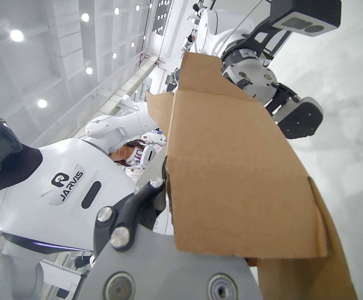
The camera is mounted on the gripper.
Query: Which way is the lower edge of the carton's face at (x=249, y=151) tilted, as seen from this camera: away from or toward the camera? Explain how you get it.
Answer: Normal (right, down, forward): x=0.07, y=-0.63, z=-0.77
Result: Toward the camera.
